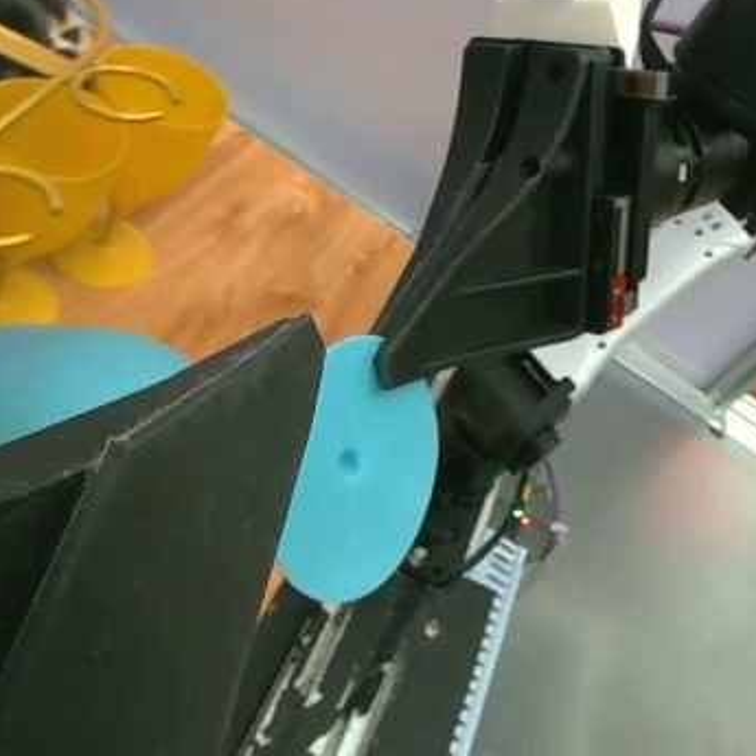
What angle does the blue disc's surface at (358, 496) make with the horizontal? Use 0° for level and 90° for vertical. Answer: 40 degrees.
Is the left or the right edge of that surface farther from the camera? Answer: Right.
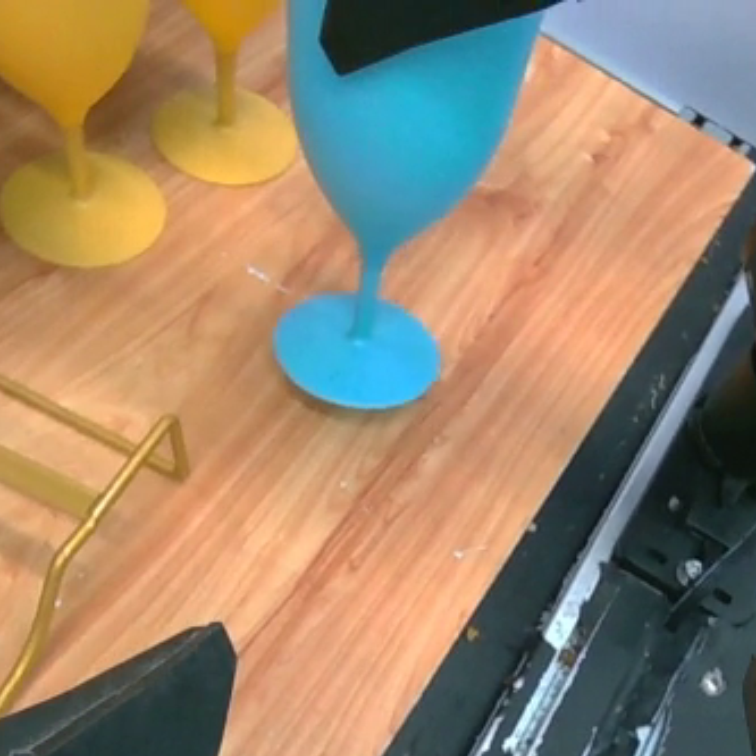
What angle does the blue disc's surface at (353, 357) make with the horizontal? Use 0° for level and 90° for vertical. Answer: 3 degrees.
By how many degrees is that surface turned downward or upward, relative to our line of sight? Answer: Up by 36 degrees.
